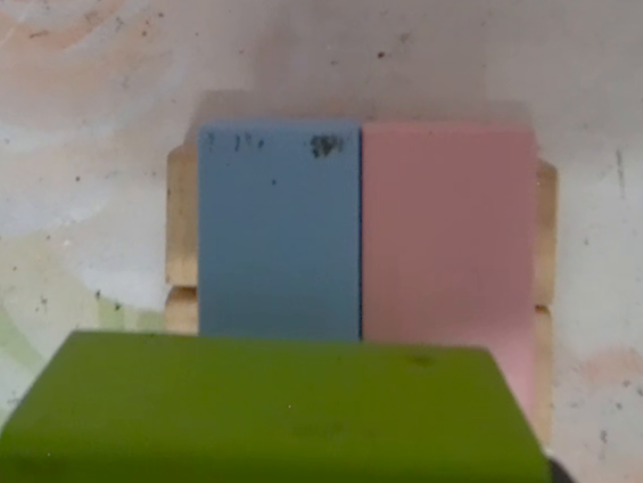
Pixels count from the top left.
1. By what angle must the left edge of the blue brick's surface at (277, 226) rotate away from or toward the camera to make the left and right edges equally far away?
Turn it 4° toward the camera.
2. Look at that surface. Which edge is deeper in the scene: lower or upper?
The lower edge.
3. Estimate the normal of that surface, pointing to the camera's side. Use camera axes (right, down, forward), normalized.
[-0.01, 0.26, -0.97]
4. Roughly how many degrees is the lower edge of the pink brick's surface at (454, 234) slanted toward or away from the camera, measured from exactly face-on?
15° away from the camera.
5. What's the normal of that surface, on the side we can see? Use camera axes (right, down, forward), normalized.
[-0.03, 0.26, -0.97]
